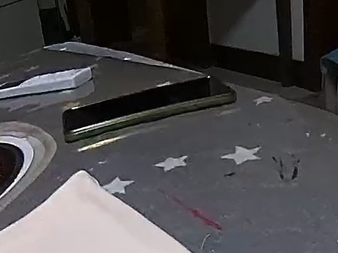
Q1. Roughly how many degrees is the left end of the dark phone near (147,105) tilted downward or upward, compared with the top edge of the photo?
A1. 14 degrees down

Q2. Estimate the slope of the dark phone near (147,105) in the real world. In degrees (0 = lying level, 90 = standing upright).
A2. 1 degree

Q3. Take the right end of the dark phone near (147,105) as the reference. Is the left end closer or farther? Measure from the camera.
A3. closer

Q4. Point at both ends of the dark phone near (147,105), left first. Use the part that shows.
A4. (62,128) and (234,86)

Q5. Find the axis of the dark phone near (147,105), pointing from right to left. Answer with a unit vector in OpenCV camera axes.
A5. (-0.96, 0.21, -0.17)

